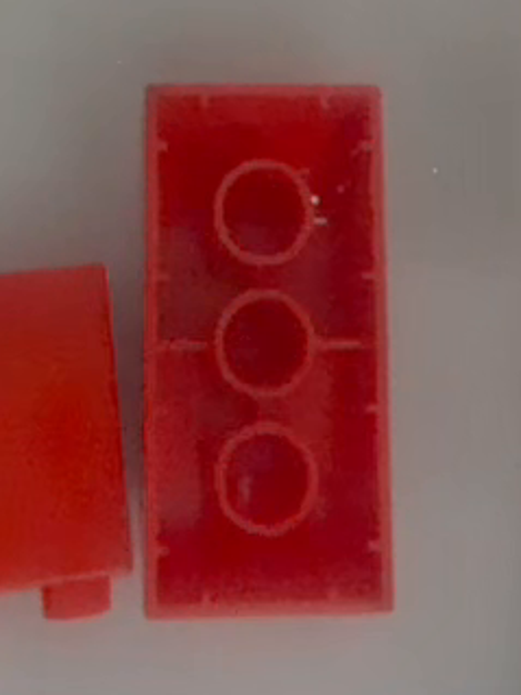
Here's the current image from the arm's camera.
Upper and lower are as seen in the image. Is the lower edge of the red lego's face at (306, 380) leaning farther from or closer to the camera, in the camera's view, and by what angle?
Closer by 2 degrees

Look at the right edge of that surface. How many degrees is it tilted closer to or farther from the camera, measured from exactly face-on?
Farther by 4 degrees

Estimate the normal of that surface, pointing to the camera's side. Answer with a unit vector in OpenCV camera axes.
(0.05, -0.05, -1.00)

